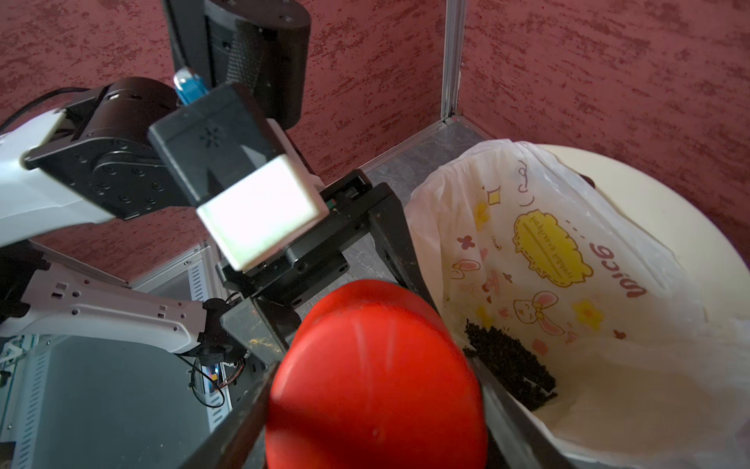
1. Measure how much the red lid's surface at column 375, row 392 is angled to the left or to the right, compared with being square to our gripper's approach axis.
2 degrees right
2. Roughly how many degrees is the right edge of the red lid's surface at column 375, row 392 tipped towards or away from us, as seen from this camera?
2 degrees away
